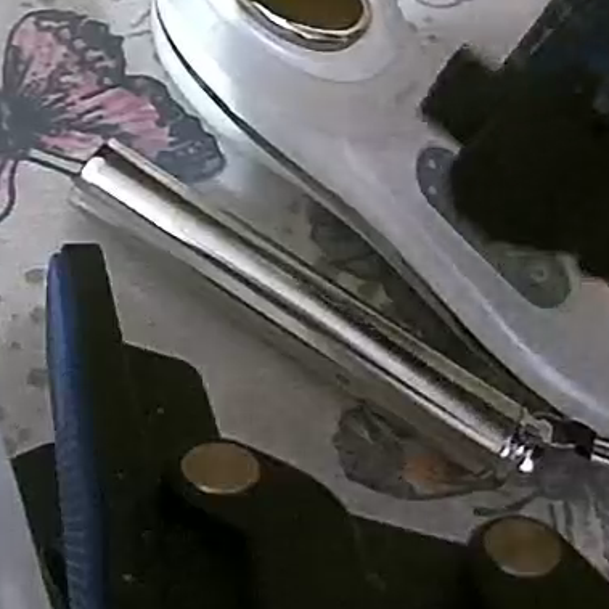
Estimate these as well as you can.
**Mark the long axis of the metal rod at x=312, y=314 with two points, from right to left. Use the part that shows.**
x=539, y=459 and x=84, y=163

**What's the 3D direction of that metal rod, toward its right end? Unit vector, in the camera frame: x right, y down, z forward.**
[0.83, 0.55, 0.06]

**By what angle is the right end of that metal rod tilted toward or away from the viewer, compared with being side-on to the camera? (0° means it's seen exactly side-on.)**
4 deg away from the viewer

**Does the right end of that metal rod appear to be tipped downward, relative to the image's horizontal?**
Yes

